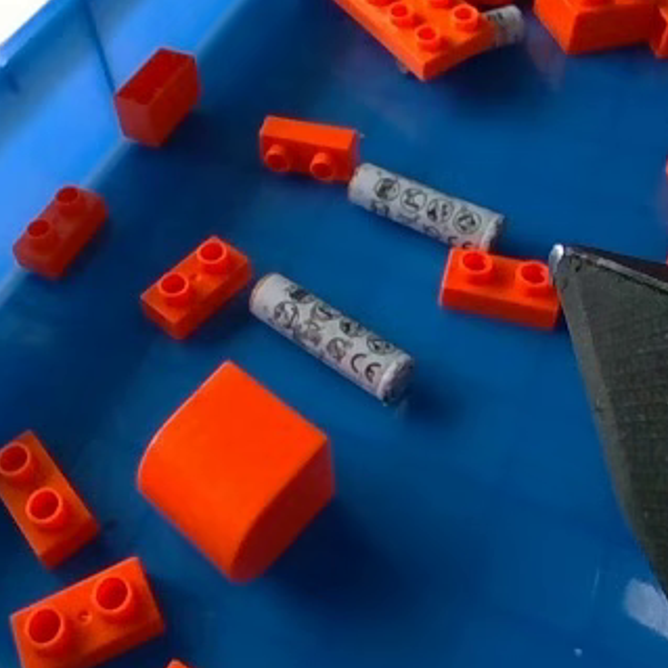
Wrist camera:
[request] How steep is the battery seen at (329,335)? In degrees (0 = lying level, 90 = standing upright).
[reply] 0 deg
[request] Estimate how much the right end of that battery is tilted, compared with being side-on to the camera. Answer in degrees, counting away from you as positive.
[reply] -21
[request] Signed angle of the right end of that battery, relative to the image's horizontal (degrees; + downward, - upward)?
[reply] 34
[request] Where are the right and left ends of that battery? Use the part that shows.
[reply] (407,387) and (254,286)
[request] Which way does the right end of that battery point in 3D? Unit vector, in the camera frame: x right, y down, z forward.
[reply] [0.78, 0.52, -0.35]
